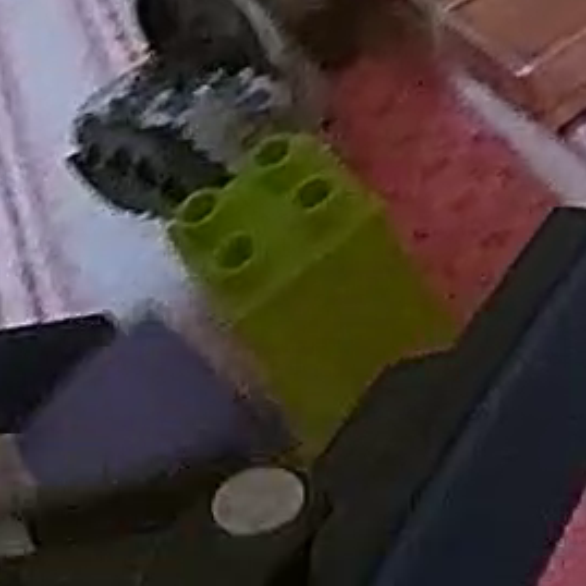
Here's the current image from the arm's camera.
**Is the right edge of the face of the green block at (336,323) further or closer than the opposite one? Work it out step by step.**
Normal (right, down, forward): (0.37, 0.44, -0.82)
Result: Further

